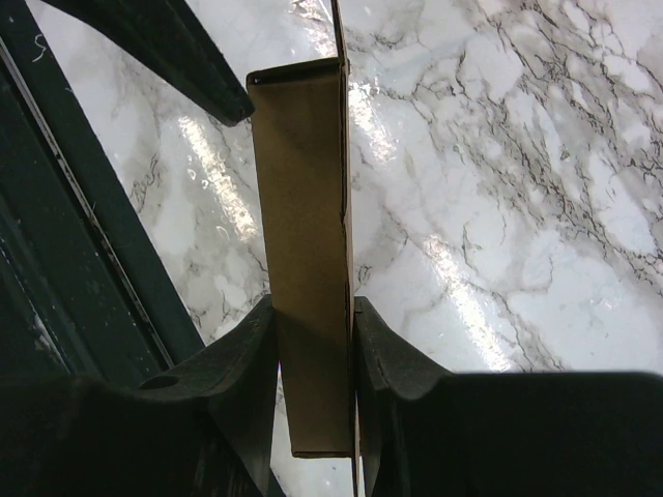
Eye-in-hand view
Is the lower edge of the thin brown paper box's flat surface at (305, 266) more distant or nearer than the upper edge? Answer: More distant.
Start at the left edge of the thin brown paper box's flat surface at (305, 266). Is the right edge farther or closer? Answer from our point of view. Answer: Closer.
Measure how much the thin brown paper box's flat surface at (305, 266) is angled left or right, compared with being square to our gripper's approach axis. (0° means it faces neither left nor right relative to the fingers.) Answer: 7 degrees left.
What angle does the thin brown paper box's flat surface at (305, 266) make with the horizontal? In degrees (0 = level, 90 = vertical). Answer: 17 degrees.
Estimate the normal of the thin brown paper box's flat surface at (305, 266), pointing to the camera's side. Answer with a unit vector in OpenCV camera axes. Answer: x=-0.11, y=0.35, z=-0.93
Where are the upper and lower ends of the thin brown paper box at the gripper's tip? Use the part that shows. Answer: (293, 1) and (321, 458)
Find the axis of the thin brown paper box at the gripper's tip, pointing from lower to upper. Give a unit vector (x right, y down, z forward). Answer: x=-0.04, y=-0.93, z=-0.35
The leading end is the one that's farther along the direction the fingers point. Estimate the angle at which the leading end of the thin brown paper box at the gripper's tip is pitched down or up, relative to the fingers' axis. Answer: 61 degrees up.
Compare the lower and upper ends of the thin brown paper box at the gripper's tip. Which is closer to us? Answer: Upper.
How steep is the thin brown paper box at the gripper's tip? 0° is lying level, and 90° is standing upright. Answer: 17 degrees.
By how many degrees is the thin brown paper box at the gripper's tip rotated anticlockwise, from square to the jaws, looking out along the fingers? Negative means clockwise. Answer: 2
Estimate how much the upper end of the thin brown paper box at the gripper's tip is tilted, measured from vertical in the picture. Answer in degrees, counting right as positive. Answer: -4
